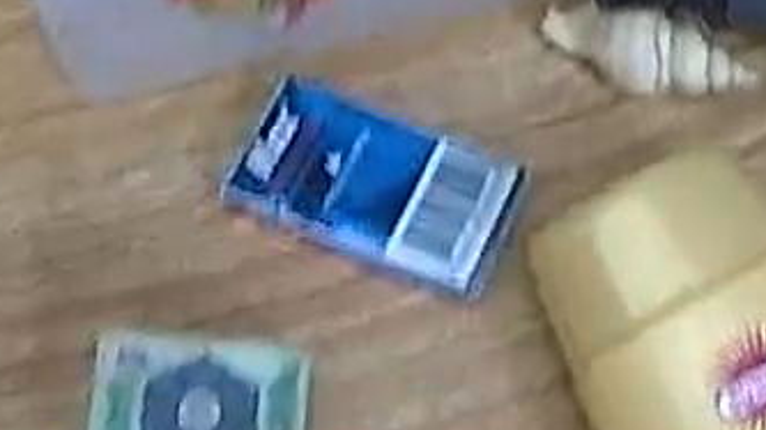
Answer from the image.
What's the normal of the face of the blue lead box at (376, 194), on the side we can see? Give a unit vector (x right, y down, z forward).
x=0.04, y=-0.35, z=-0.94

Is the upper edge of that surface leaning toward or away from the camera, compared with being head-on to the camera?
away from the camera

